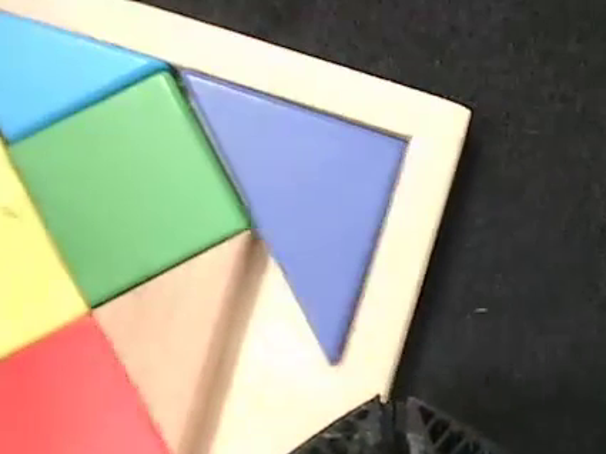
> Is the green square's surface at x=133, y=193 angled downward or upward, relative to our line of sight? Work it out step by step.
Normal (right, down, forward): x=-0.16, y=-0.17, z=-0.97
Result: Upward.
